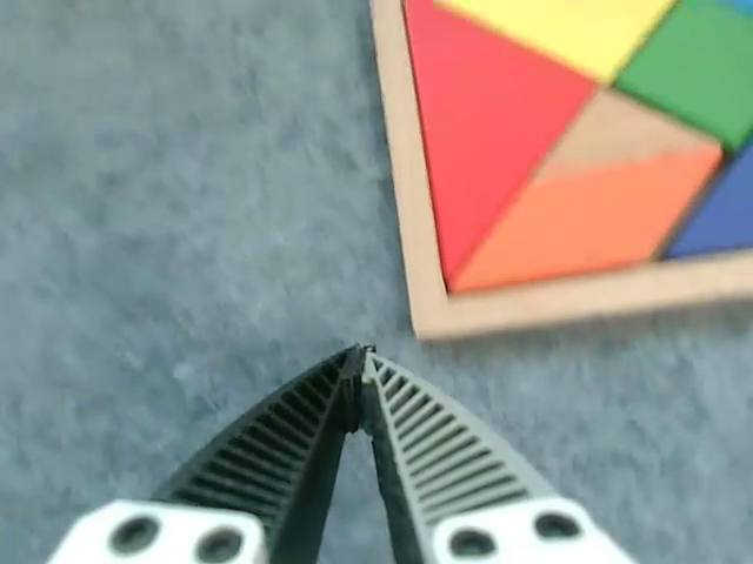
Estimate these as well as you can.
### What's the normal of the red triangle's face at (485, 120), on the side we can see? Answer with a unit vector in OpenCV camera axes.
[-0.24, -0.23, -0.94]

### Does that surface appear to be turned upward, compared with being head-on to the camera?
yes

